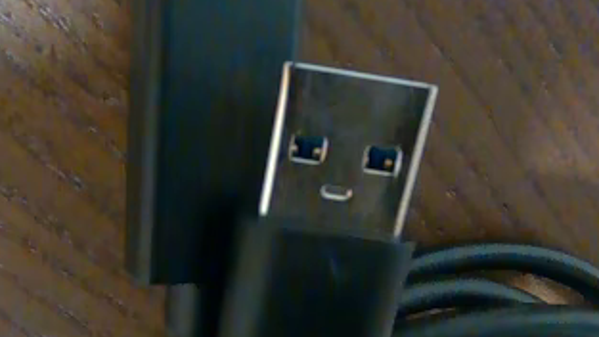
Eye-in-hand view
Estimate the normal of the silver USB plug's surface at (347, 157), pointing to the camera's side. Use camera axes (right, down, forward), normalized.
x=0.16, y=0.11, z=-0.98
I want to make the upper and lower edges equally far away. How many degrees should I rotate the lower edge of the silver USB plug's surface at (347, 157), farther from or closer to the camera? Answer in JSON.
{"turn": "closer", "degrees": 6}
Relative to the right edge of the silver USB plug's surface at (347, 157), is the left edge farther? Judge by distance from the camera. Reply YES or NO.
NO
